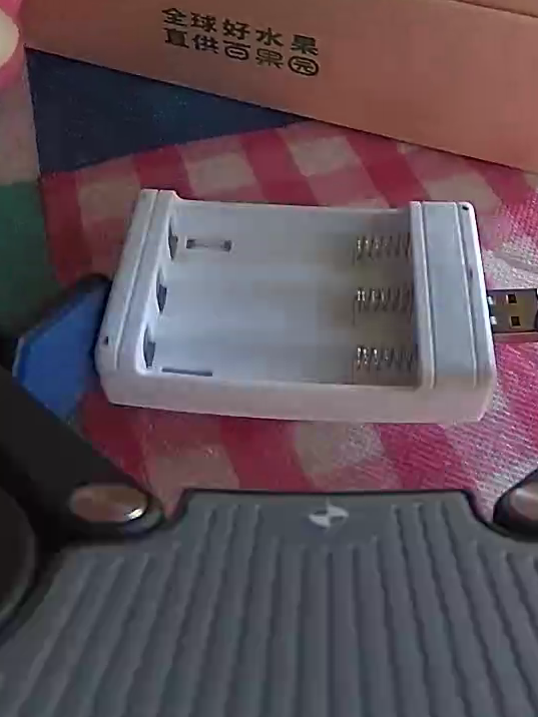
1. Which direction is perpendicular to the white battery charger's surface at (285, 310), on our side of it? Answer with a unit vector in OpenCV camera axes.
x=-0.05, y=-0.47, z=-0.88
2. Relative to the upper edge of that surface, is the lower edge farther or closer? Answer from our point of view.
Closer
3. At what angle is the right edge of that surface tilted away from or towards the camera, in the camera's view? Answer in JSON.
{"direction": "towards", "degrees": 2}
